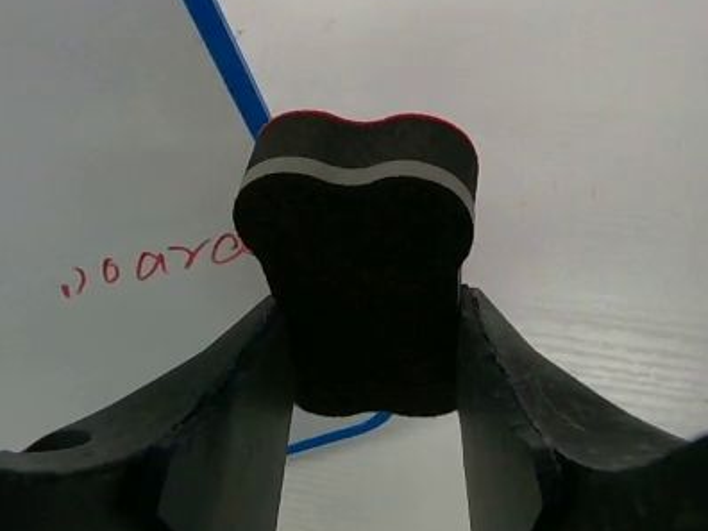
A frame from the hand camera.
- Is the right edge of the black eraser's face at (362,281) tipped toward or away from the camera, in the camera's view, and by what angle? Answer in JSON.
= {"direction": "toward", "degrees": 7}
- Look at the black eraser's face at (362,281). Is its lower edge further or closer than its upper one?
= further
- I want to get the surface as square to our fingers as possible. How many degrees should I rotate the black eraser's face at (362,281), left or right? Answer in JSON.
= {"turn": "right", "degrees": 2}
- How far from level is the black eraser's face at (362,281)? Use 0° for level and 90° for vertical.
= 56 degrees
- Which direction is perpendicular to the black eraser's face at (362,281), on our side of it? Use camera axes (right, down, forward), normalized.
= (-0.09, 0.71, -0.70)
